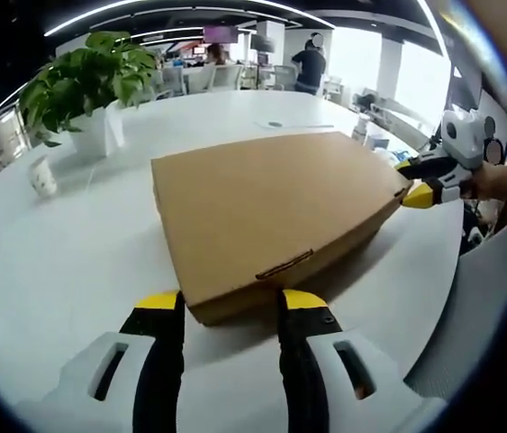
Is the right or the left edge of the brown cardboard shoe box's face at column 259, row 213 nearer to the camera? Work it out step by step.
Normal (right, down, forward): x=0.10, y=-0.66, z=-0.74
Result: The left edge
